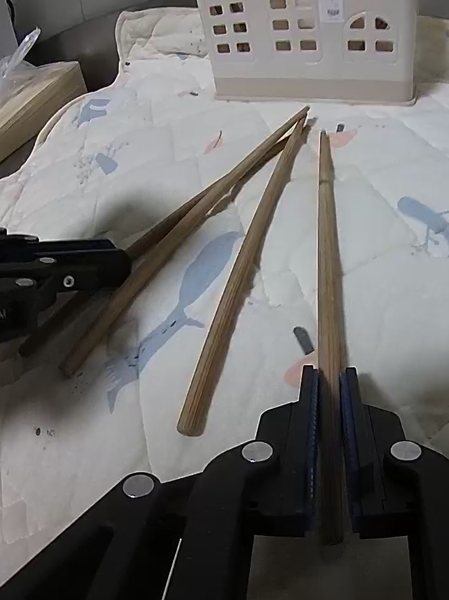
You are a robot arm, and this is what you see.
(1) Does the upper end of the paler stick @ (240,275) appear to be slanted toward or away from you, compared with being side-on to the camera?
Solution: away
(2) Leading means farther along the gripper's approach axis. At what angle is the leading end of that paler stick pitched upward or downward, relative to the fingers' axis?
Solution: up by 34°
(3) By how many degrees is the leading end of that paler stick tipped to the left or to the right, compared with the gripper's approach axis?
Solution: right by 9°
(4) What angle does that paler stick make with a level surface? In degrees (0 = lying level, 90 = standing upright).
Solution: 1°
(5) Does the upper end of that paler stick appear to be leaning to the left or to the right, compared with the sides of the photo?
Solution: right
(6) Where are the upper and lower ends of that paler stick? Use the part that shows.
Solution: (304,119) and (187,436)
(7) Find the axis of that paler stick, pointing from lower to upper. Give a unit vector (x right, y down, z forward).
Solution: x=0.29, y=-0.78, z=0.55
